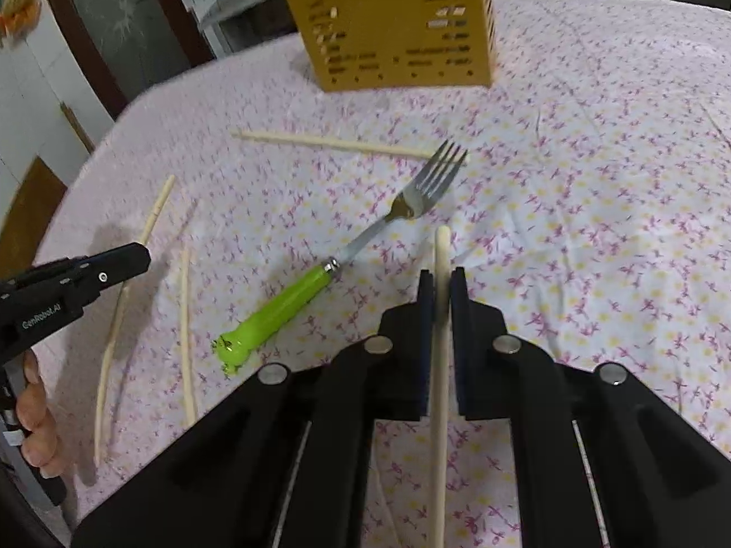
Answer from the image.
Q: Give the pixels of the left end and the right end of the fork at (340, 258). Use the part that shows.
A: (216, 362) and (469, 154)
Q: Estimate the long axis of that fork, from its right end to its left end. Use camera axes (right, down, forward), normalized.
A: x=-0.76, y=0.65, z=-0.11
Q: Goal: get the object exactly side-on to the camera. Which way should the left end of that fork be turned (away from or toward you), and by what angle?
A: Turn it away from me by 6 degrees
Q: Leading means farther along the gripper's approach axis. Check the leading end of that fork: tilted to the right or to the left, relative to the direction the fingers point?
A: Right
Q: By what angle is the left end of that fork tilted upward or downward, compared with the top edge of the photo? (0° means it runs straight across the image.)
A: Down by 39 degrees
